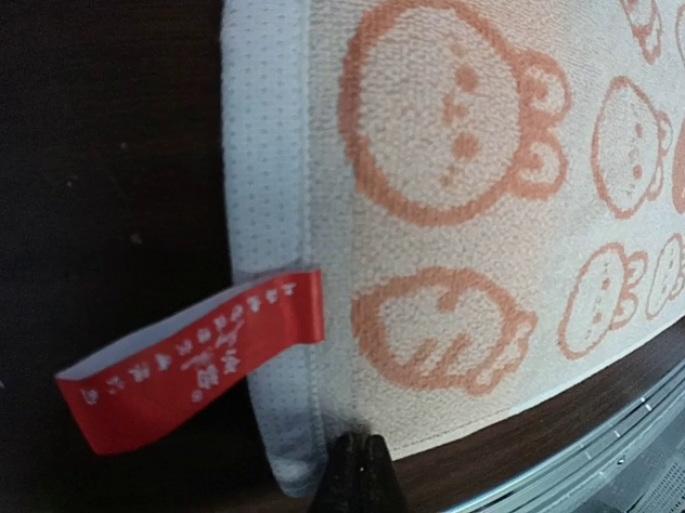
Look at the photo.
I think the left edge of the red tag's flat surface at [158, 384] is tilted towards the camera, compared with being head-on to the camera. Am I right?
yep
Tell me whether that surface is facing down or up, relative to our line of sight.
down
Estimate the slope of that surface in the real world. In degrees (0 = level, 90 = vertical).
24 deg
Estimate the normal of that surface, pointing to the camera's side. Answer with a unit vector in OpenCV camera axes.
x=0.68, y=0.19, z=-0.71
